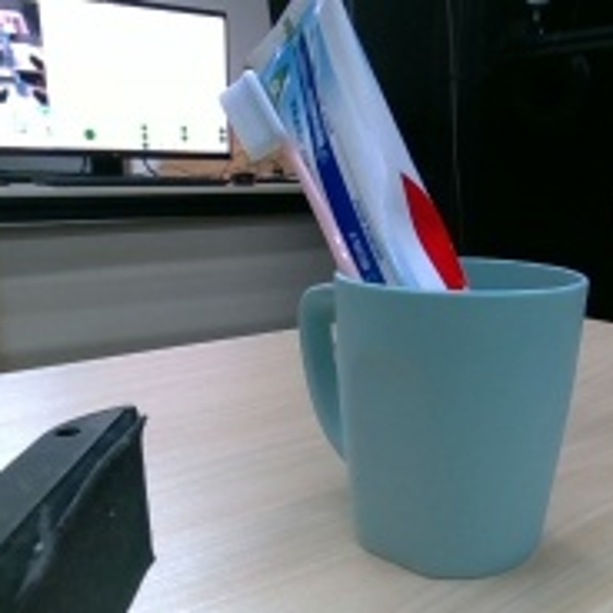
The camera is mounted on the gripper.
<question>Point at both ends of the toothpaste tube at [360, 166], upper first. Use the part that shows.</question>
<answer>[277, 13] and [434, 305]</answer>
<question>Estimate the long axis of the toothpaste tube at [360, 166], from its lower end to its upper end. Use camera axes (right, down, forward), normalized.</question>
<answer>x=-0.50, y=-0.86, z=-0.10</answer>
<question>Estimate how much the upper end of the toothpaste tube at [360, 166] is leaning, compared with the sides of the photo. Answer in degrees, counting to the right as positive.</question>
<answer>-28</answer>
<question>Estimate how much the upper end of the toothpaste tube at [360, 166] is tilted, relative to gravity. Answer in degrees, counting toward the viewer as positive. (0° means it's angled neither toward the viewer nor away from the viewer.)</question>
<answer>-2</answer>
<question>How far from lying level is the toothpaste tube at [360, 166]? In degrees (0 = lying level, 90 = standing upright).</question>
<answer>60°</answer>
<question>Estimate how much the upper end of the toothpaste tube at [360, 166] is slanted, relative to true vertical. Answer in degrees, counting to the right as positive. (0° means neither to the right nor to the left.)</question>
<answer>-30</answer>
